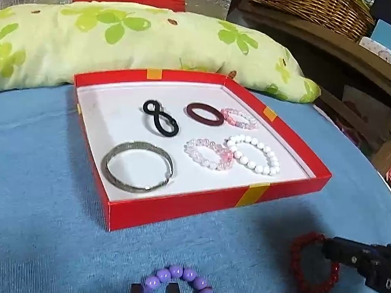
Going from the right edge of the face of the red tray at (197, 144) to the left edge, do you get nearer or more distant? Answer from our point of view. nearer
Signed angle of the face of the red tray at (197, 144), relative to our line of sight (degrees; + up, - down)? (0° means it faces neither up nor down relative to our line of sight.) 56
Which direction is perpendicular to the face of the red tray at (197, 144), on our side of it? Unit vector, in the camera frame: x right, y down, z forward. x=0.25, y=-0.79, z=-0.56
